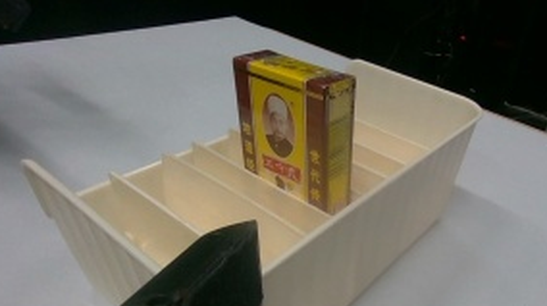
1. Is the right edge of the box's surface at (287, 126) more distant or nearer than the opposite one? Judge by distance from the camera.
nearer
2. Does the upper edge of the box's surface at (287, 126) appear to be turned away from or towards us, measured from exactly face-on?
towards us
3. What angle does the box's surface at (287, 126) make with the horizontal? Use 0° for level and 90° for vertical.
90°
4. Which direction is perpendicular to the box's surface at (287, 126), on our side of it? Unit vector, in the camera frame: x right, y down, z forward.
[-0.66, 0.38, -0.65]
